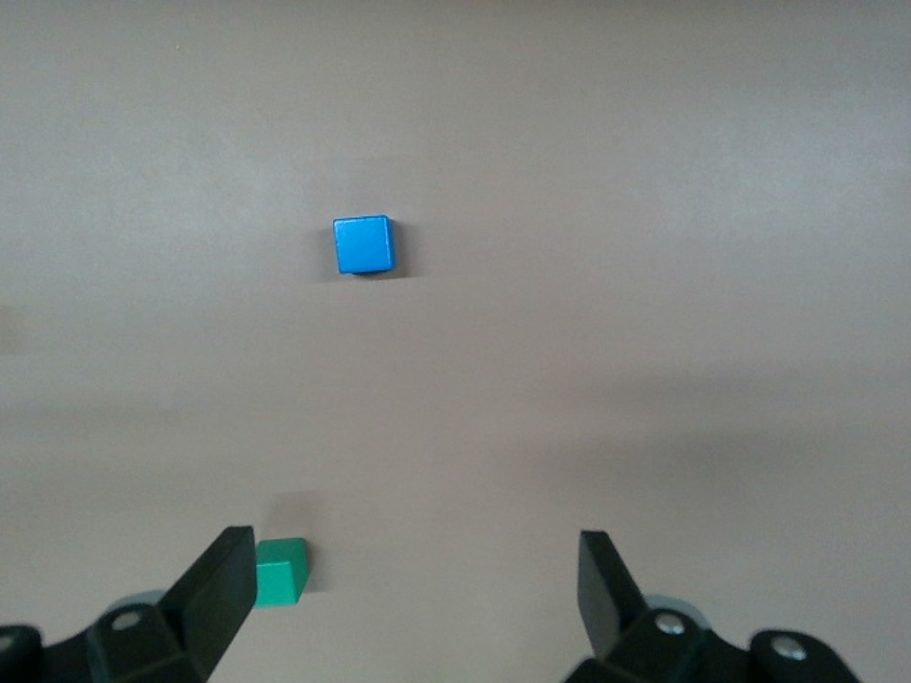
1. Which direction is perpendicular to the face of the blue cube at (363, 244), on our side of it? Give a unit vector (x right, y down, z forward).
(0.03, 0.12, -0.99)
